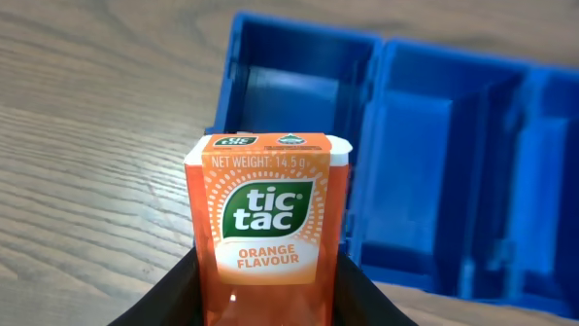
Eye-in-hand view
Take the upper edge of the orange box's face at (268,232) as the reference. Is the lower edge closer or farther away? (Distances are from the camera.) Farther away.
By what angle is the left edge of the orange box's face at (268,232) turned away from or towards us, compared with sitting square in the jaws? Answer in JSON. {"direction": "towards", "degrees": 4}
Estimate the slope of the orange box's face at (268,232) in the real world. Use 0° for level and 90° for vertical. 20 degrees.
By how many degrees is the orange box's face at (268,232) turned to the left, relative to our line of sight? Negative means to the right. -1
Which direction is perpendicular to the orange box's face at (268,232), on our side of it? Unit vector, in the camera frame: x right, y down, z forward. (0.09, 0.30, -0.95)
